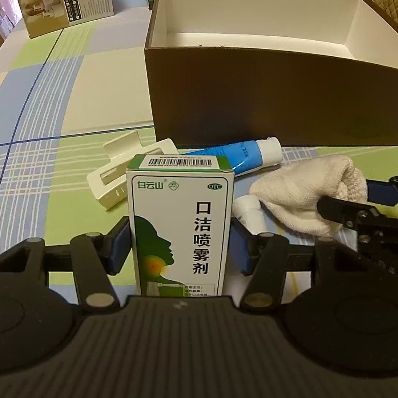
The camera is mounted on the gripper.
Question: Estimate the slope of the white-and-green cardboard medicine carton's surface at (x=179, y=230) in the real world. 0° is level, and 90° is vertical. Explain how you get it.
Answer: Normal (right, down, forward): [0.01, 0.34, -0.94]
Up: [0.04, -0.45, -0.89]
Result: 46°.

